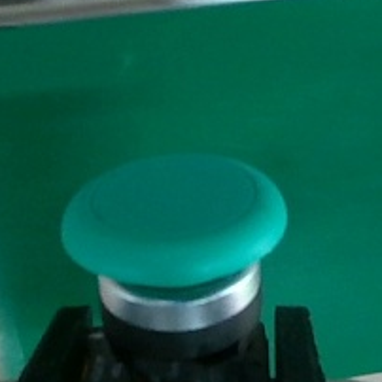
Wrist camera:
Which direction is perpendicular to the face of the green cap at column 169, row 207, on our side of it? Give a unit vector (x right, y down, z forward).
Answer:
[-0.07, -0.86, -0.51]
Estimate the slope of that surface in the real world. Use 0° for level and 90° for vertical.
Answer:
87°
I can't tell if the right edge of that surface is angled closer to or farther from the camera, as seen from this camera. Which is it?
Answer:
closer to the camera
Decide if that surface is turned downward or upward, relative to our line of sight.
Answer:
upward
